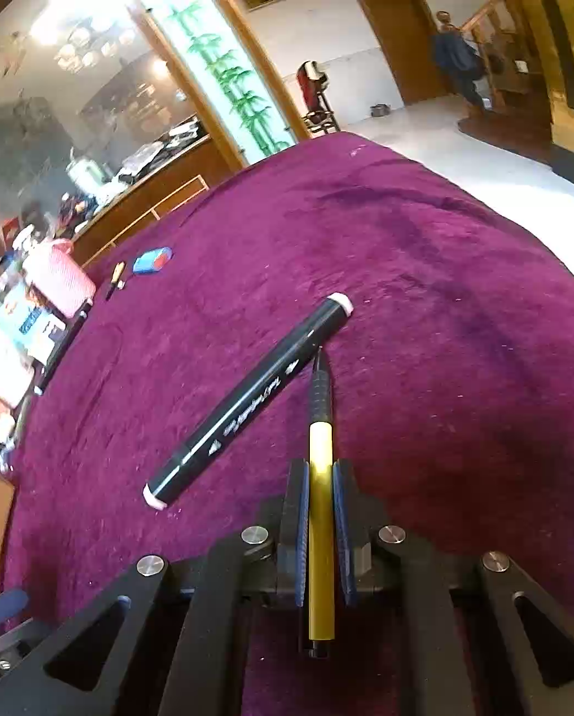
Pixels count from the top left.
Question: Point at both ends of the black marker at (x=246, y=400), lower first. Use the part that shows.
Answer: (x=148, y=505) and (x=349, y=299)

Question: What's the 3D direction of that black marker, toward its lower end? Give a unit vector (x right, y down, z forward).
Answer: [-0.68, 0.67, -0.30]

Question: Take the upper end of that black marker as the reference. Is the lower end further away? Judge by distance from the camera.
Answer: no

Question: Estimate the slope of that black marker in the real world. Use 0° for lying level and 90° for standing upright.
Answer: 5°

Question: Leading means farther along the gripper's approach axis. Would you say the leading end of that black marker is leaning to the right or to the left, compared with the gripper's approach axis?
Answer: to the right

